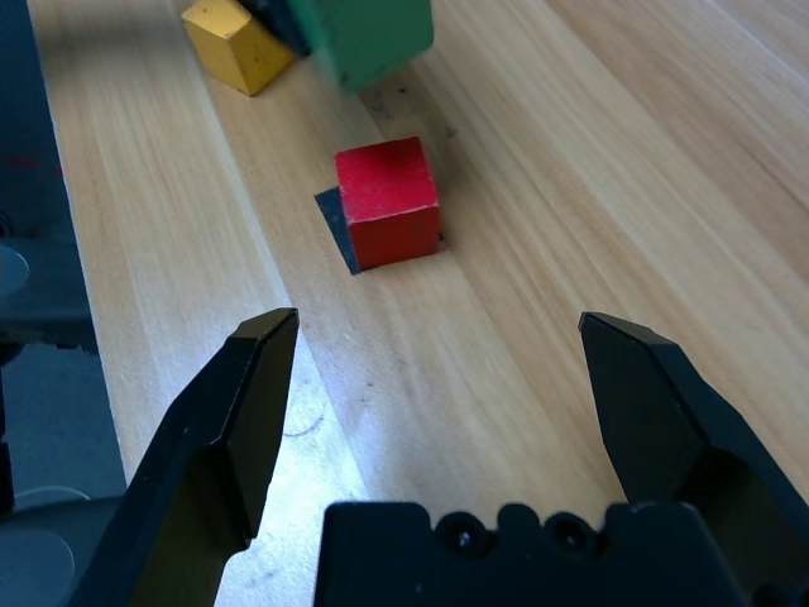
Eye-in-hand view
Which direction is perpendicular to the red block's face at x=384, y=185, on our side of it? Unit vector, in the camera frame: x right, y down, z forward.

(-0.04, -0.41, -0.91)

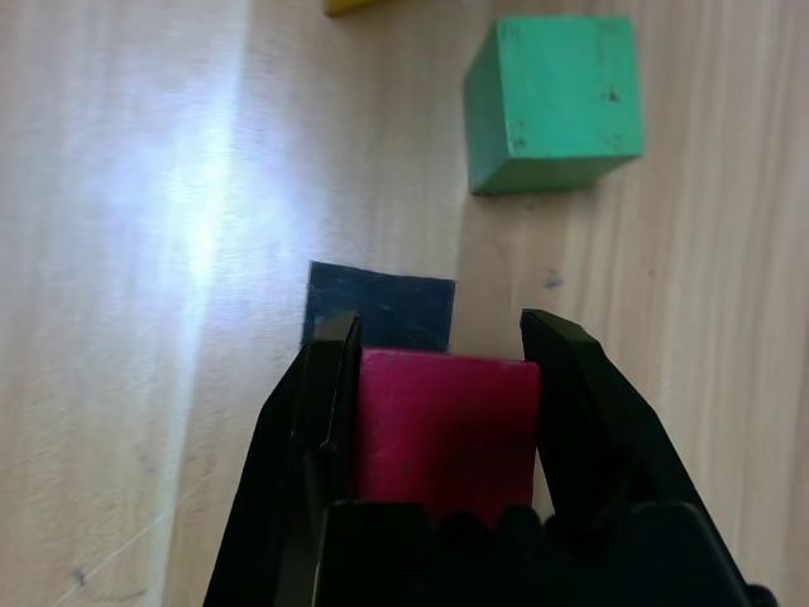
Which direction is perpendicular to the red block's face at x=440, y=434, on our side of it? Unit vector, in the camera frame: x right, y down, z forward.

(0.11, -0.11, -0.99)

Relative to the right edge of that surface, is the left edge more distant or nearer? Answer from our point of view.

nearer

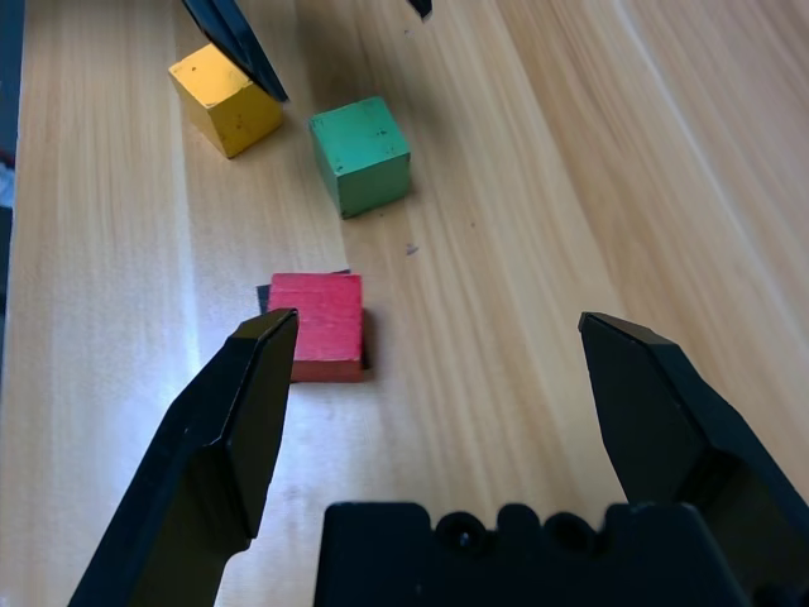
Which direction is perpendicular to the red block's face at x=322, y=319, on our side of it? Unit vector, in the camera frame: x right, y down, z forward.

(0.07, -0.38, -0.92)

